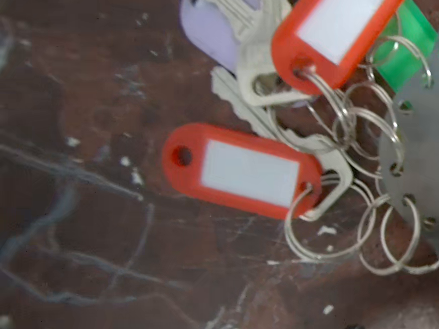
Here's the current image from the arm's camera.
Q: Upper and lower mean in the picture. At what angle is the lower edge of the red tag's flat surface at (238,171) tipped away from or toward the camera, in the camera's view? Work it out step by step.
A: Normal (right, down, forward): (-0.54, 0.09, -0.83)
Result: 7 deg away
